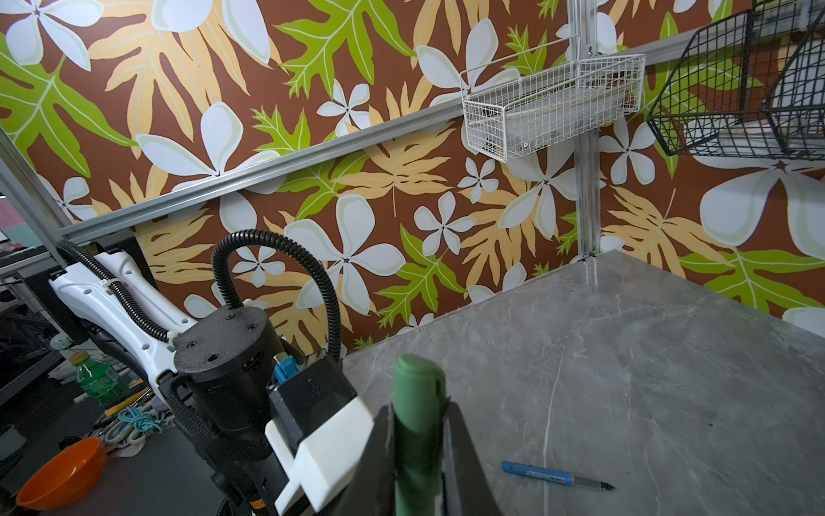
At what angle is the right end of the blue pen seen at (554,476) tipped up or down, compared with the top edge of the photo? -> Down by 11°
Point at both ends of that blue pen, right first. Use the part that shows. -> (615,488) and (501,465)
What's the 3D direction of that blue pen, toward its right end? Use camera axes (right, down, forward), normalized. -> x=0.92, y=-0.07, z=-0.39
